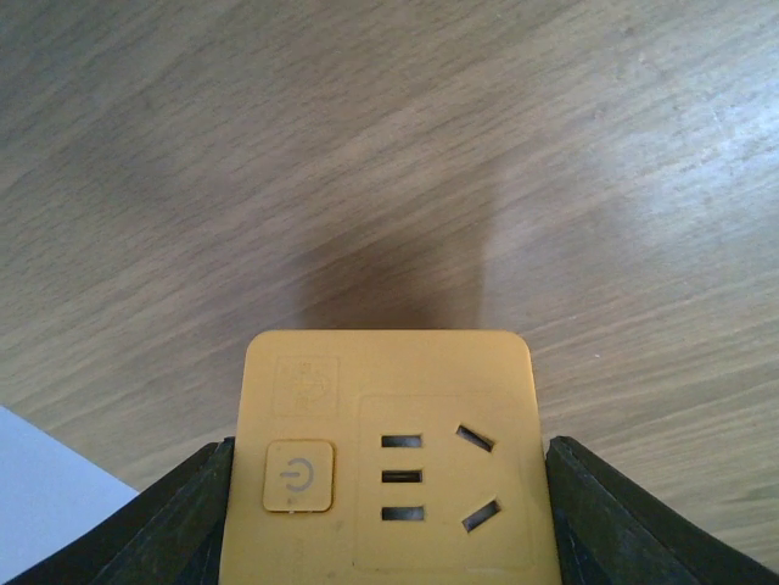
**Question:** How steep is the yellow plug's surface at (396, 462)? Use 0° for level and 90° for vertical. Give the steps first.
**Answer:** Normal (right, down, forward): [0.04, -0.47, -0.88]
Up: [-0.04, 0.60, -0.80]
Result: 65°

